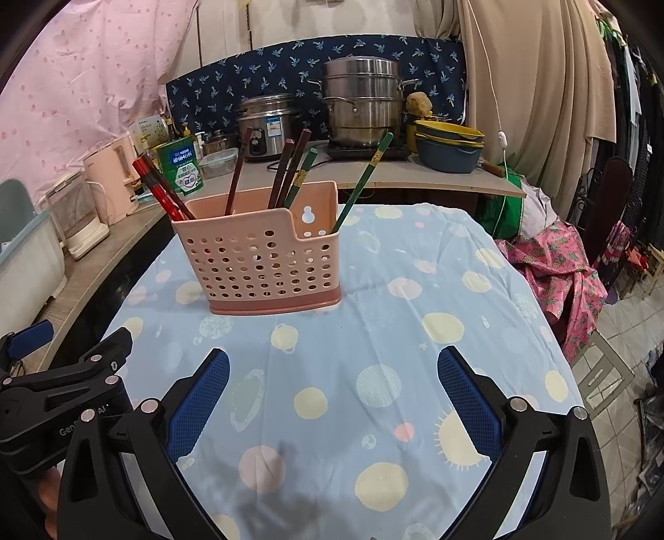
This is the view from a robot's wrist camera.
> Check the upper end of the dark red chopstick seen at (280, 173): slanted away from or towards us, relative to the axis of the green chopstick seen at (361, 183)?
towards
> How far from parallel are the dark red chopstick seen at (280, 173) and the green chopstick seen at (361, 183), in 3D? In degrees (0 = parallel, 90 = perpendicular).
18 degrees
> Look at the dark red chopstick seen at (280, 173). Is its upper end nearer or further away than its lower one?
nearer
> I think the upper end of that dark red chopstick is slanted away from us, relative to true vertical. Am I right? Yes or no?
no
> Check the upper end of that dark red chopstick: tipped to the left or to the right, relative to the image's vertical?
right
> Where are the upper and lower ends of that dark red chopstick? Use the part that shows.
(291, 139) and (270, 209)
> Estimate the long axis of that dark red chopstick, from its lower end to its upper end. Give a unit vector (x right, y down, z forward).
x=0.35, y=-0.58, z=-0.74
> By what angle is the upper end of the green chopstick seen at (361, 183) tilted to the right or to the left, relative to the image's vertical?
right by 30 degrees
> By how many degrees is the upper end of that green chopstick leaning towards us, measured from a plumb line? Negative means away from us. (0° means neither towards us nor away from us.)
-9
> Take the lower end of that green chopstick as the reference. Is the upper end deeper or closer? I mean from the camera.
closer
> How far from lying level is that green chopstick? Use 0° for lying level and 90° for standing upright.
60 degrees
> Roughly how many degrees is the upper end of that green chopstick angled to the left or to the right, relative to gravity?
right by 29 degrees
